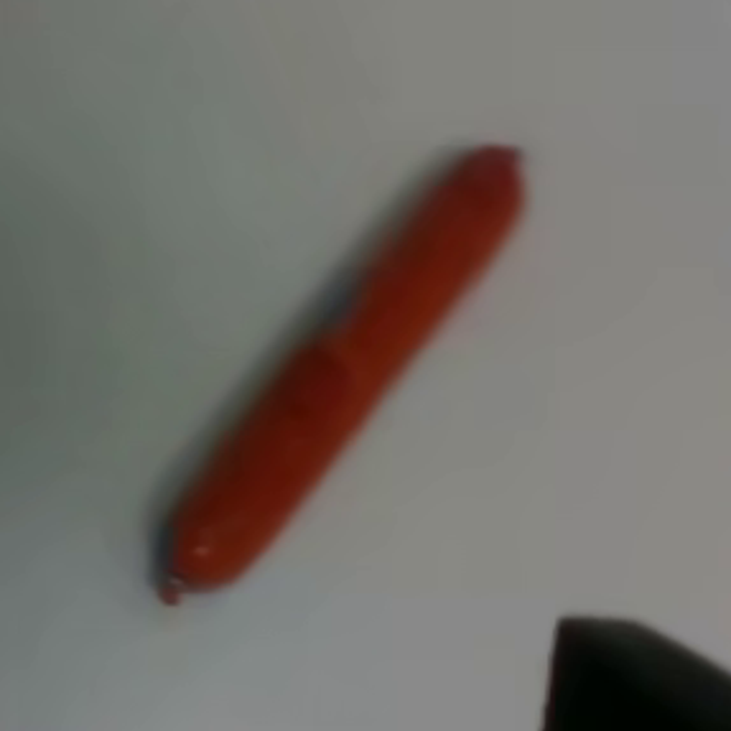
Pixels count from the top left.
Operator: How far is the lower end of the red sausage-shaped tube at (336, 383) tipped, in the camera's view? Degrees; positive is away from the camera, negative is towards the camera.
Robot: -26
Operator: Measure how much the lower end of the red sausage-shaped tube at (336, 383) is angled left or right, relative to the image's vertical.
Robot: Left by 38 degrees.
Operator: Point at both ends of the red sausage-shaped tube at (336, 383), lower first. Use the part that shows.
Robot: (164, 600) and (518, 154)
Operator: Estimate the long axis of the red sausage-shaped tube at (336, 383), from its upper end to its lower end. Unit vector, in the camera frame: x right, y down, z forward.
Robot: (-0.55, 0.71, -0.44)
